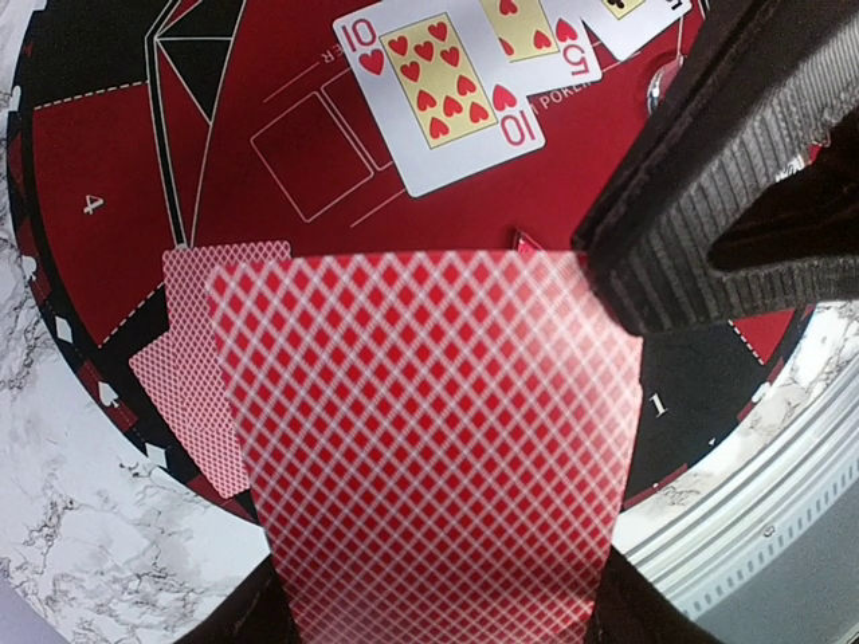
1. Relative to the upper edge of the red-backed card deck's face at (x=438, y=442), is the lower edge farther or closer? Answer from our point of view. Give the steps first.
Normal (right, down, forward): (0.00, 0.25, -0.97)
Result: farther
